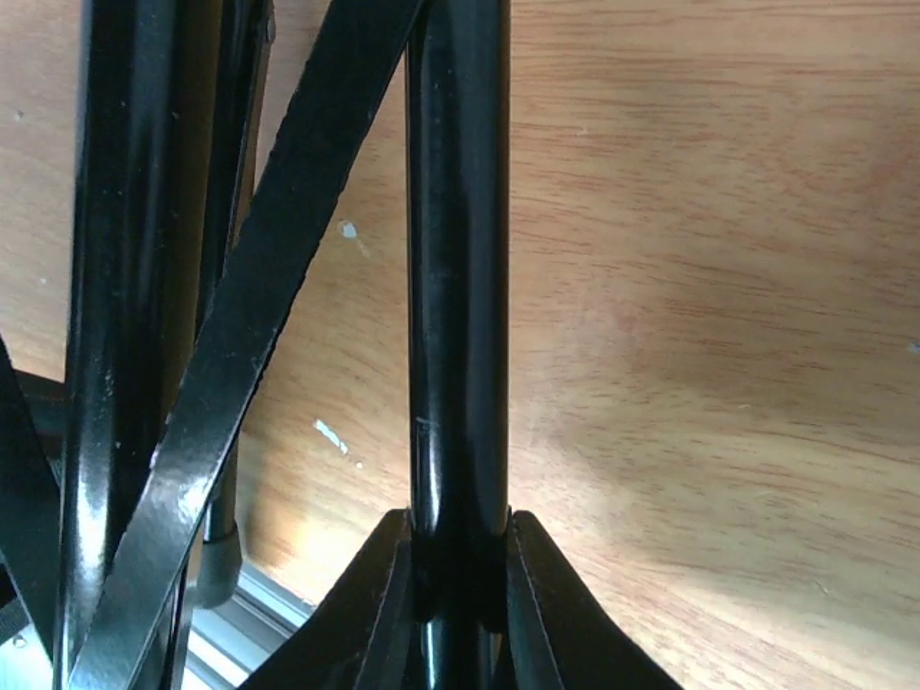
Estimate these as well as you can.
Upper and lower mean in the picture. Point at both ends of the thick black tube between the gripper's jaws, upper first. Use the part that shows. column 457, row 0 and column 461, row 687
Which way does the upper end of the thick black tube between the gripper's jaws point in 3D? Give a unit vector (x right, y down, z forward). x=-0.01, y=-0.99, z=-0.13
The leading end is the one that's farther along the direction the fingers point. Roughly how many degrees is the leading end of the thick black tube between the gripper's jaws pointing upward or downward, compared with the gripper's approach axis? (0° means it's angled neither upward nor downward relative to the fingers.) upward by 71°
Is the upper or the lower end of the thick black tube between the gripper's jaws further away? the lower end
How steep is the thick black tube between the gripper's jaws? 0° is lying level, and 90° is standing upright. 3°
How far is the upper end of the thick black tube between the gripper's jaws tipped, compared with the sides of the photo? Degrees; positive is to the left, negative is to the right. 0
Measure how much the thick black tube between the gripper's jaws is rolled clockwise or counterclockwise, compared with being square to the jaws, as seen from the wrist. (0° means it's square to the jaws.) 0°
